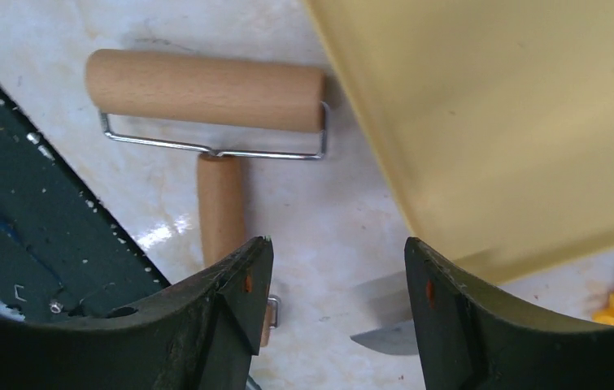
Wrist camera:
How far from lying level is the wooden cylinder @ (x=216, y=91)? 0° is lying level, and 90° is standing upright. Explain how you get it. Ends: right (x=324, y=100); left (x=85, y=80)
Axis, left to right (right, down, forward): [0.99, 0.09, -0.12]
Up: [-0.15, 0.43, -0.89]
Result: 0°.
